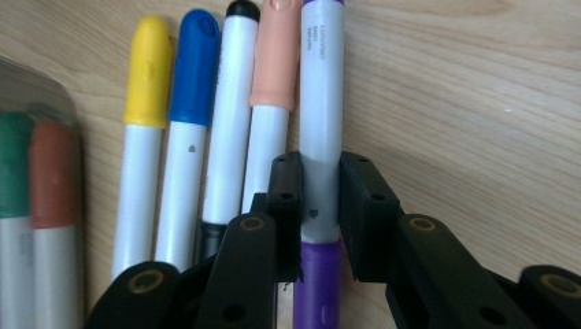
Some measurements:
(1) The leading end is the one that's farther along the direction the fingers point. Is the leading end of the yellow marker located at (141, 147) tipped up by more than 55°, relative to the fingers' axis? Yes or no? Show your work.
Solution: Ends: upper (156, 17); lower (128, 276)
Axis, lower to upper (right, down, forward): x=0.13, y=-0.99, z=-0.04
Fingers: x=-0.01, y=-0.31, z=0.95
Result: yes
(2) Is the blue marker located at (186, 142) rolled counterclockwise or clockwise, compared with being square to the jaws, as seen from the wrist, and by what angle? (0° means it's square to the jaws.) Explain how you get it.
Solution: Ends: upper (201, 10); lower (173, 270)
Axis, lower to upper (right, down, forward): x=0.12, y=-0.99, z=-0.04
Fingers: x=-0.01, y=-0.31, z=0.95
Result: 7° clockwise
